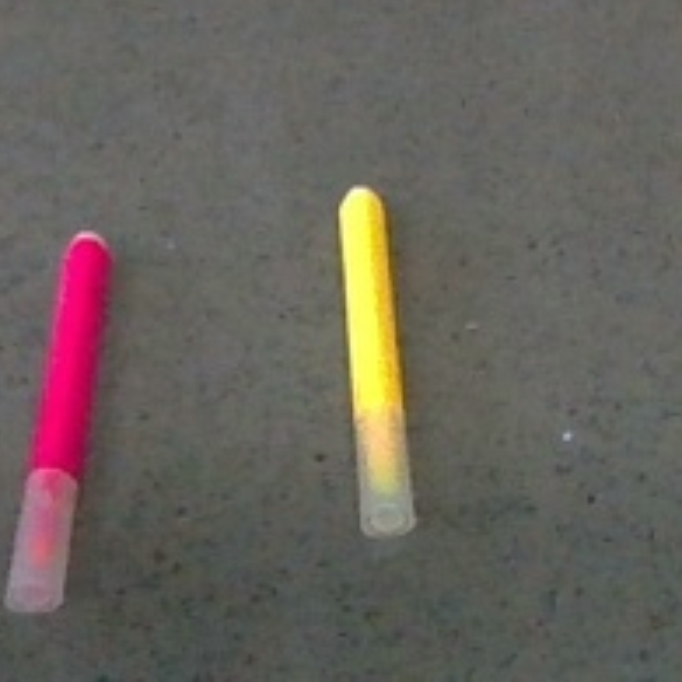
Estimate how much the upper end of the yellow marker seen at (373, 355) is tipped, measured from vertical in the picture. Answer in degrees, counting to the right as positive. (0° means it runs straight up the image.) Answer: -5
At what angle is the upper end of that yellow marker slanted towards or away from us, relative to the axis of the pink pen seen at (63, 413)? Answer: 4 degrees towards
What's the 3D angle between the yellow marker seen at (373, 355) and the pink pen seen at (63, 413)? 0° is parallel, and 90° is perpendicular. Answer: 4 degrees
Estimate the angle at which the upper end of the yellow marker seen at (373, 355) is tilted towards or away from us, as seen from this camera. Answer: 35 degrees away
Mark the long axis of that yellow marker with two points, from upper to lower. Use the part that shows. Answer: (360, 187) and (388, 537)
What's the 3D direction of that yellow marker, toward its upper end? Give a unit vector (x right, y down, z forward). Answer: x=-0.06, y=-0.82, z=0.57
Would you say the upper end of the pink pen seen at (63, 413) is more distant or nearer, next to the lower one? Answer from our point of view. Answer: More distant
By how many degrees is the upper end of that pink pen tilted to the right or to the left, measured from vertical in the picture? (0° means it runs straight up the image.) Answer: 9 degrees right
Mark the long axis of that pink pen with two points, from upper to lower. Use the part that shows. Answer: (92, 232) and (32, 611)
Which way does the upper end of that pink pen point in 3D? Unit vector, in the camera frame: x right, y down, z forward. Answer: x=-0.03, y=-0.78, z=0.62
